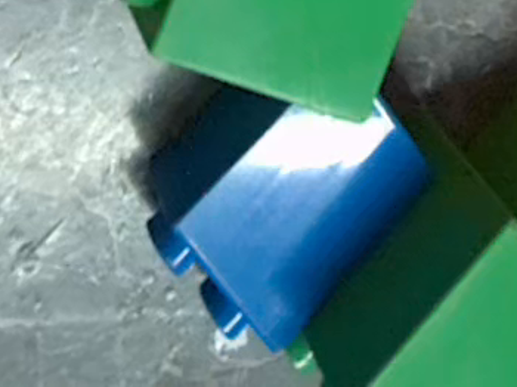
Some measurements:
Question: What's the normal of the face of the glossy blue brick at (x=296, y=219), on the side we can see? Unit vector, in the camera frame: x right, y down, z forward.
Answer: [0.33, 0.55, -0.77]

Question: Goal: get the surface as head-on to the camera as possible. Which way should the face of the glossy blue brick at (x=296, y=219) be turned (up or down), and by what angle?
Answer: turn it up by 37 deg

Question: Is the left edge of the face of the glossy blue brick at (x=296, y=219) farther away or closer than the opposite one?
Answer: closer

